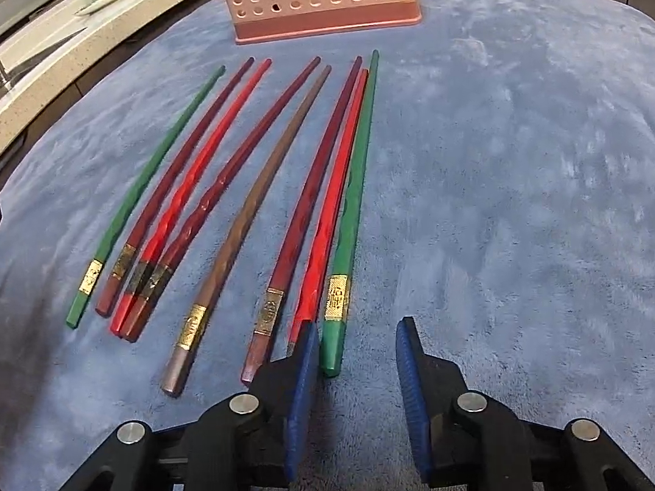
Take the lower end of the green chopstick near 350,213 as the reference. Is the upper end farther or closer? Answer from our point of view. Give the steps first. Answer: Ends: upper 376,50; lower 326,376
Axis, lower to upper (right, down, forward): (0.15, -0.80, 0.57)
Result: Farther.
